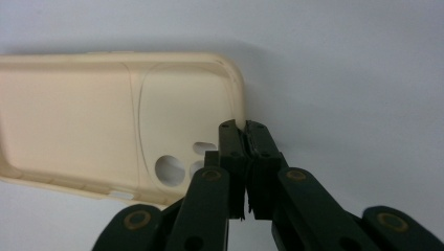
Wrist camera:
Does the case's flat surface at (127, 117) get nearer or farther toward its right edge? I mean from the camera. Nearer
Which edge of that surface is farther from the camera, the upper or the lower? Lower
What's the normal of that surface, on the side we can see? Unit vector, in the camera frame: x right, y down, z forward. [-0.22, 0.27, -0.94]
